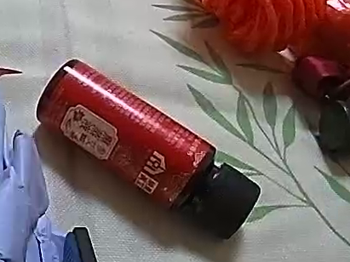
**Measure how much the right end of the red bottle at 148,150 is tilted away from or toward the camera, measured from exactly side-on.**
Toward by 3 degrees

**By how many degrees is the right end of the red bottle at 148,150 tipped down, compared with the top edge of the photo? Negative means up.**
35

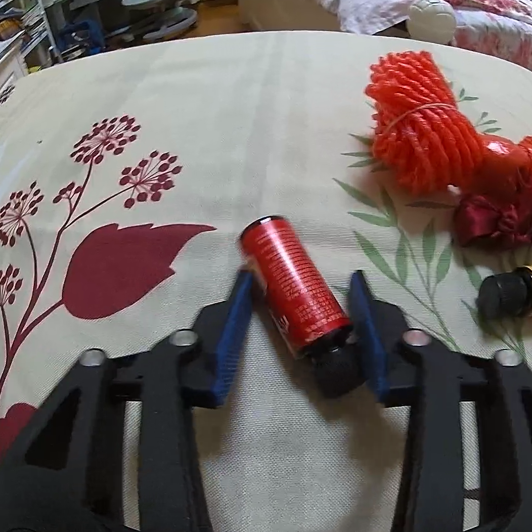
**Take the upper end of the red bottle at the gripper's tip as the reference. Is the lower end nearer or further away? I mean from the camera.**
Nearer

